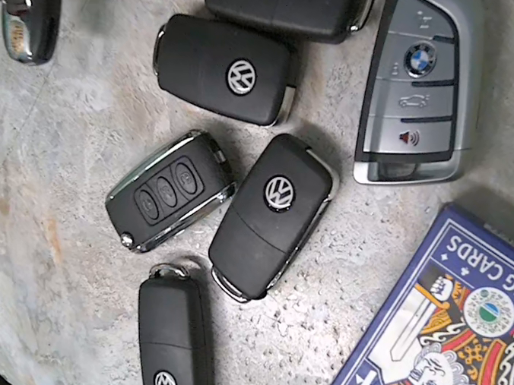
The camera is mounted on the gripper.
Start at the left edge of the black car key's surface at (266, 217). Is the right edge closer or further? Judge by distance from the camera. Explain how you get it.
Normal (right, down, forward): x=-0.36, y=0.00, z=-0.93
Result: closer
